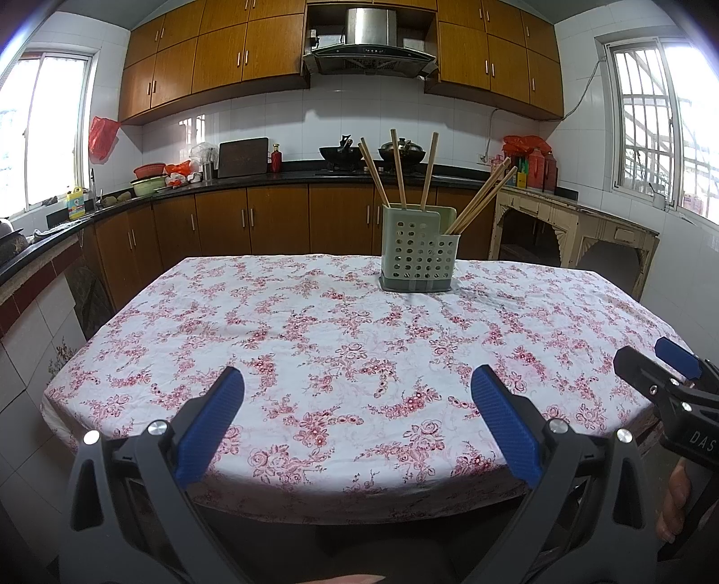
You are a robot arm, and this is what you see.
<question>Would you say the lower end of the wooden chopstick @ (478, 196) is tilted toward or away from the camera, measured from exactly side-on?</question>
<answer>away</answer>
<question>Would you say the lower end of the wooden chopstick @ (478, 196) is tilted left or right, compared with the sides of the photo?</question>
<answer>left</answer>
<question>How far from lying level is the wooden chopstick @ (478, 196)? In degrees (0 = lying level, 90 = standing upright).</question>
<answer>58°</answer>
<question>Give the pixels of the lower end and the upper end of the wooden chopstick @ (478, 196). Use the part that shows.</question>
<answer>(446, 235) and (509, 158)</answer>
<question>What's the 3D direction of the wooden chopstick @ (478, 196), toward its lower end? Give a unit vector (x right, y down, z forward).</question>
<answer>(-0.39, 0.57, 0.73)</answer>
